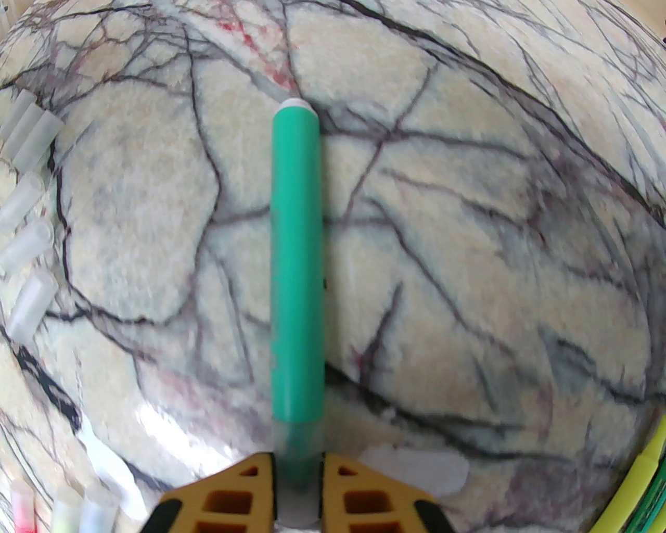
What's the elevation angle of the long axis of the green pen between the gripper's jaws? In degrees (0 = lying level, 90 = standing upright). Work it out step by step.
Ends: upper [294, 98]; lower [300, 528]
Axis, lower to upper (right, down, forward): (-0.03, -0.98, 0.18)
Up: (-0.09, -0.17, -0.98)
Result: 0 deg
